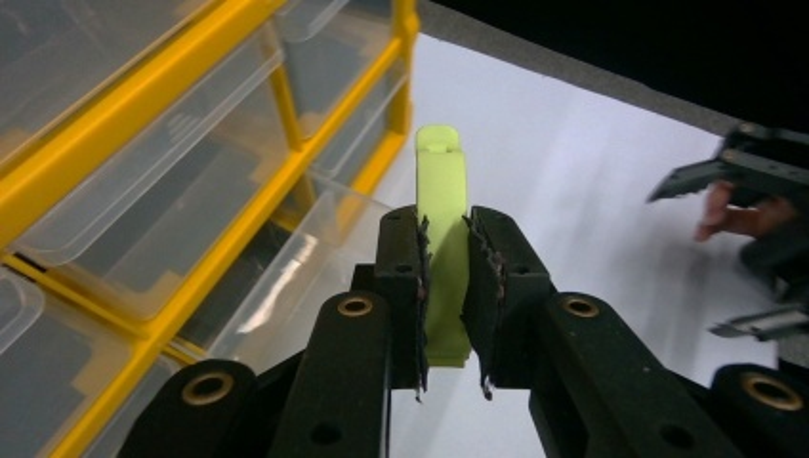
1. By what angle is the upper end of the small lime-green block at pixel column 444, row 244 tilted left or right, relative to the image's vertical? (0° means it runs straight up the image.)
2° left.
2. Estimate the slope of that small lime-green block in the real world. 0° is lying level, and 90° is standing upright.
21°.
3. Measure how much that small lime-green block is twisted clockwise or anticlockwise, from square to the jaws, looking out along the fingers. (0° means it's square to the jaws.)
1° anticlockwise.
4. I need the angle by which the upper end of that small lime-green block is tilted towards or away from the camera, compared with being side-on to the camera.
7° away.
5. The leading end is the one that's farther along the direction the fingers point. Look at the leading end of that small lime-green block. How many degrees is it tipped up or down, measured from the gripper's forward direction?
64° up.
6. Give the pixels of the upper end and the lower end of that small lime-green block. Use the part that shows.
column 440, row 124 and column 448, row 367
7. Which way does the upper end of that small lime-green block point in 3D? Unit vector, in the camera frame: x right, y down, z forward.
x=-0.02, y=-0.99, z=0.15
